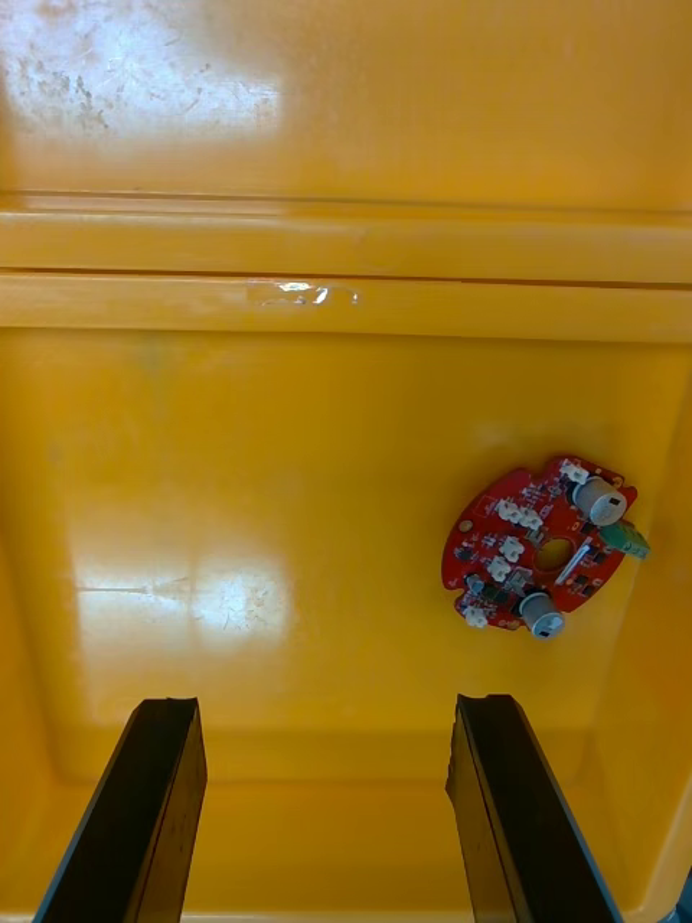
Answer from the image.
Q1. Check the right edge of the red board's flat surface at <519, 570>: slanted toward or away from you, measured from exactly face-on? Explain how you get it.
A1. Normal (right, down, forward): (0.20, 0.45, -0.87)
Result: away

